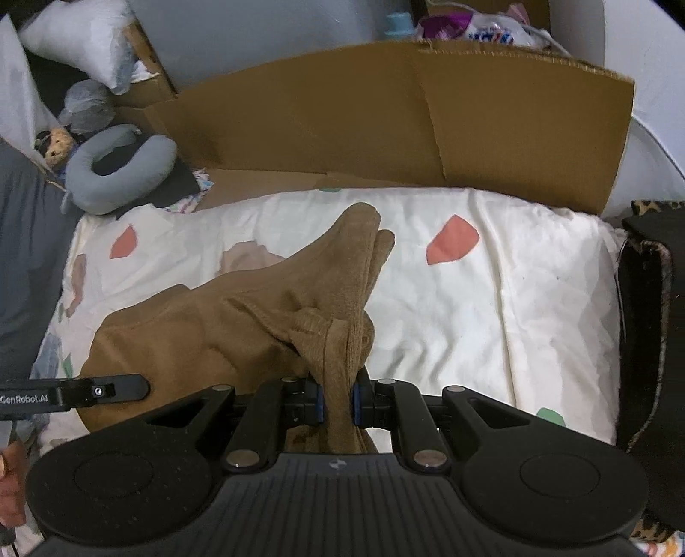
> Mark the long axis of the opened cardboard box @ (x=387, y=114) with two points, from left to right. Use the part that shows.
(x=141, y=141) and (x=628, y=161)
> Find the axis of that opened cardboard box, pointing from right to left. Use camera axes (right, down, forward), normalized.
(-0.84, -0.26, 0.48)
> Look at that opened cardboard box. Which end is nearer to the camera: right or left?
The right end
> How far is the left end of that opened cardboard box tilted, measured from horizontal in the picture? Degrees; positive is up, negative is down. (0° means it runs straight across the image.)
2
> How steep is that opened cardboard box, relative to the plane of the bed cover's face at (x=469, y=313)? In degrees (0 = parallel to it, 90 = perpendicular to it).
2 deg
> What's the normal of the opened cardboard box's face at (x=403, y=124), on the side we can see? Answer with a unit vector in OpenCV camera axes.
(-0.48, 0.77, -0.42)
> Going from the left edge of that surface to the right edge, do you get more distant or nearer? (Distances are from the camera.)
Nearer
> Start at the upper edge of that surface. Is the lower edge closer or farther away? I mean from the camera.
Farther away
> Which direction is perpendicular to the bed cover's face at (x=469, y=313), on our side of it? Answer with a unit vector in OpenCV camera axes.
(-0.30, -0.57, -0.76)
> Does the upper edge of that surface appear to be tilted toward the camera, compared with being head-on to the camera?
No
